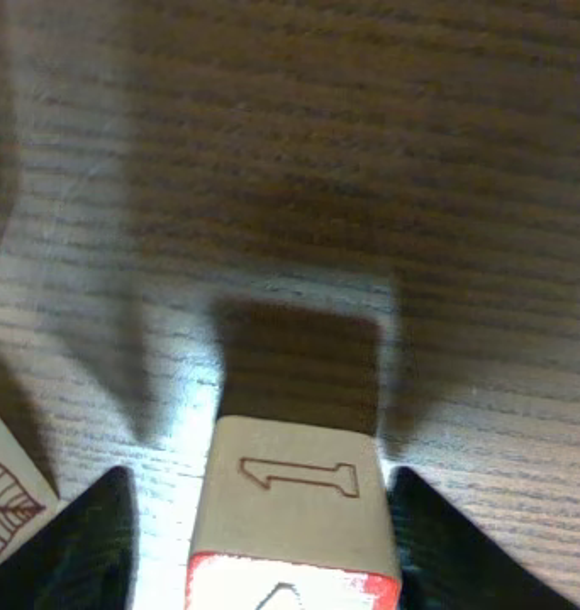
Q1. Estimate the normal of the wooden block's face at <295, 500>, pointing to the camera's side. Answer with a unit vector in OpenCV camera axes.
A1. x=0.14, y=-0.87, z=-0.48

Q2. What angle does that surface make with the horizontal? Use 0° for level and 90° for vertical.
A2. 87 degrees

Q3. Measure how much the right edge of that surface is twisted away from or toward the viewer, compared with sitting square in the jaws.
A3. away by 6 degrees

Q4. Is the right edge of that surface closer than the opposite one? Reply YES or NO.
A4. NO

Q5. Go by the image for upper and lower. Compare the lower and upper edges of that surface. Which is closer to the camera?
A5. lower

